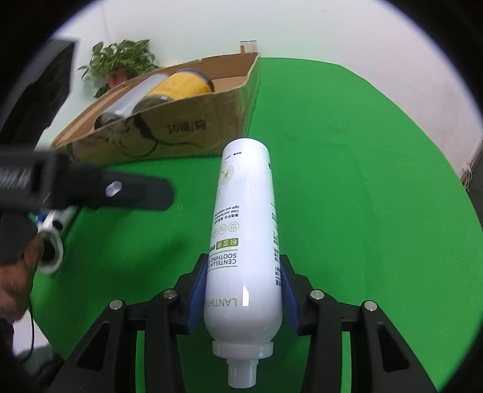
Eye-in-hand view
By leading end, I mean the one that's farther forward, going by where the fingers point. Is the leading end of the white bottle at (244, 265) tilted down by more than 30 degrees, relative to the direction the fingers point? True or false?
false
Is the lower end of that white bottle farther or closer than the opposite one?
closer
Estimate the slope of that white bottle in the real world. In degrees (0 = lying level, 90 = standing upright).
5 degrees
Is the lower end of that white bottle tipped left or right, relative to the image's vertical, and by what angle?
1 degree left
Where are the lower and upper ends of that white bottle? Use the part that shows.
(242, 388) and (245, 138)
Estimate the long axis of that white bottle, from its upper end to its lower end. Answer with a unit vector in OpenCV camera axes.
x=-0.02, y=0.82, z=-0.57
